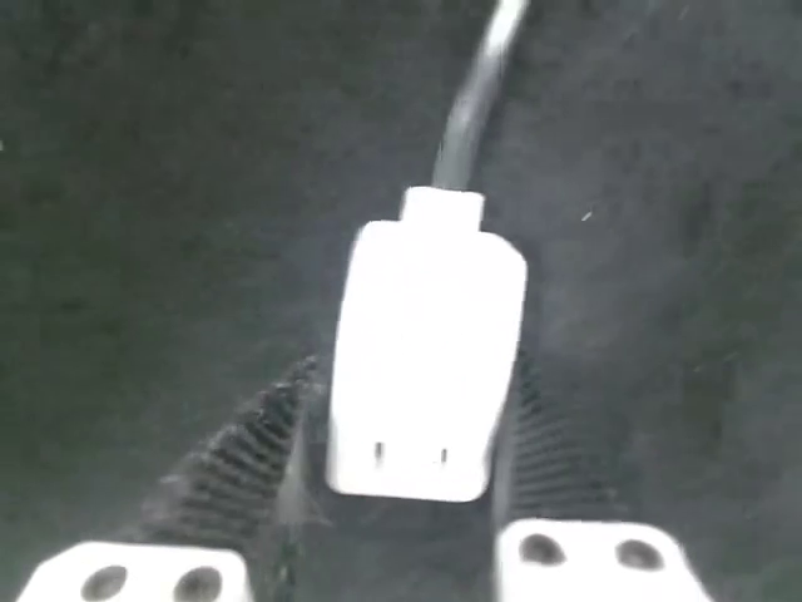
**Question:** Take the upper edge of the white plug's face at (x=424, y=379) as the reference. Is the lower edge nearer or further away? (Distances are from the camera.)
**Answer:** further away

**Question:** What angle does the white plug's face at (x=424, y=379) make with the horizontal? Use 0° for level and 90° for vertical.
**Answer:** 4°

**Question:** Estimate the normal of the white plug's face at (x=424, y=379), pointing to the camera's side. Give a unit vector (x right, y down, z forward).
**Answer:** [0.06, 0.26, -0.96]

